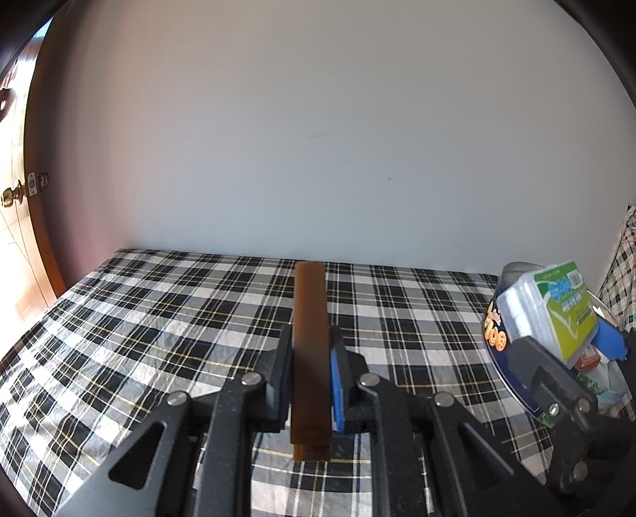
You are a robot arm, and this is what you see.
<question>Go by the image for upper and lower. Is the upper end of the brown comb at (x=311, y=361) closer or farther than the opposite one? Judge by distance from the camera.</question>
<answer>farther</answer>
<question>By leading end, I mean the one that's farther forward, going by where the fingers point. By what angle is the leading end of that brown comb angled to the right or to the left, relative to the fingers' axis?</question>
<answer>1 degree left</answer>
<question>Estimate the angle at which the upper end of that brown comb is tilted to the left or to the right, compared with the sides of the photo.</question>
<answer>1 degree left</answer>
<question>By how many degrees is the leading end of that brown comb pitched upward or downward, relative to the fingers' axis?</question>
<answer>37 degrees up</answer>
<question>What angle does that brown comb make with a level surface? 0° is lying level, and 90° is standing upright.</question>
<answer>23 degrees</answer>
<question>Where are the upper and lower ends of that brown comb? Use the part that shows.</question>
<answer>(x=310, y=261) and (x=312, y=460)</answer>
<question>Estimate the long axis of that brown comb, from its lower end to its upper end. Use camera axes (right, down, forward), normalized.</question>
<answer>[-0.03, -0.75, 0.66]</answer>
